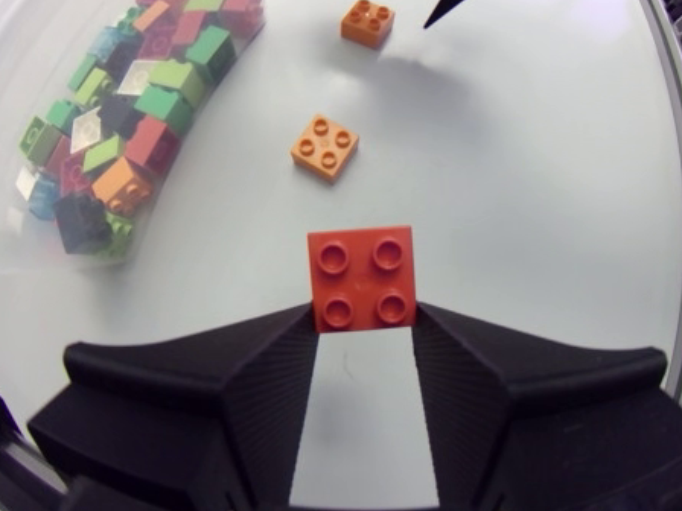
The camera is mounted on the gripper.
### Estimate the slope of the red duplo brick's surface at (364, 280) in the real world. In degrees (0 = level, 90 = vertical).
6°

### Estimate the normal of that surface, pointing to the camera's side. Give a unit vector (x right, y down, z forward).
(-0.05, 0.01, -1.00)

